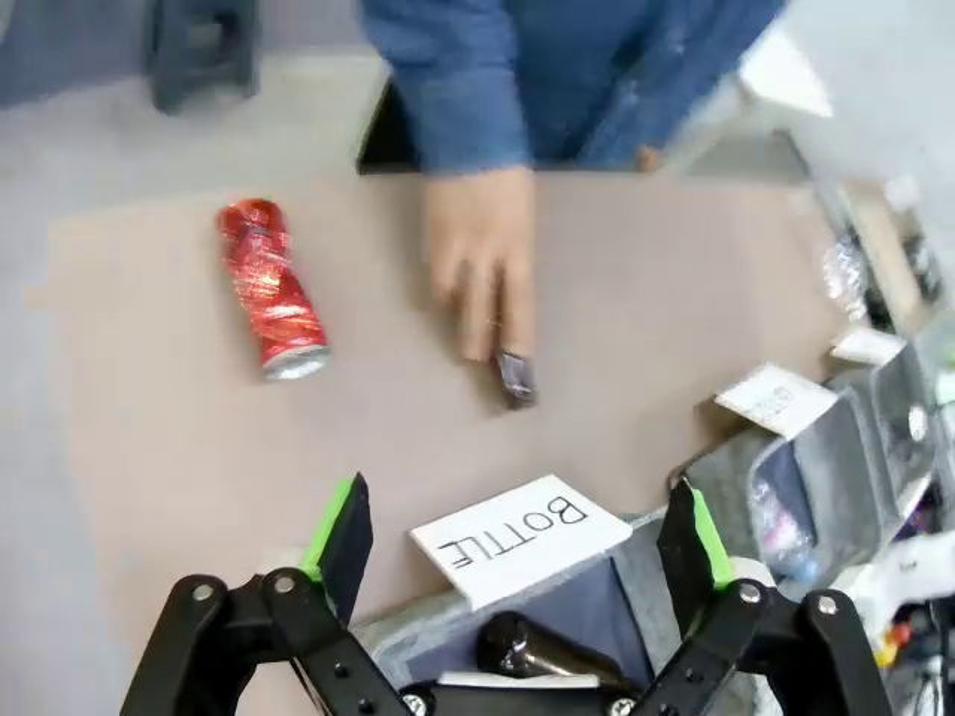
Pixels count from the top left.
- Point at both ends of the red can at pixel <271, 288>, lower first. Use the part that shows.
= <304, 375> and <241, 200>
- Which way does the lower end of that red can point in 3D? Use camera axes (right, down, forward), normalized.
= x=0.42, y=0.90, z=-0.13
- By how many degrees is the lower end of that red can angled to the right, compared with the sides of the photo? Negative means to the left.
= 20
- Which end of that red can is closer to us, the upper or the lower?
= The lower end
